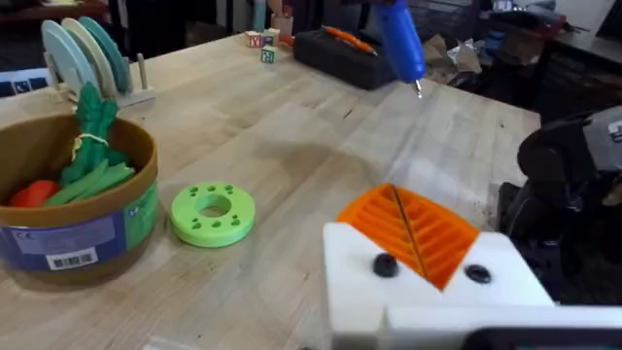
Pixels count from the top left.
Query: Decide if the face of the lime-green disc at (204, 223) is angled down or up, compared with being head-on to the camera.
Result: up
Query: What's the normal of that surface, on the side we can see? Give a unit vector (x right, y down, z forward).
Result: (0.16, -0.79, -0.59)
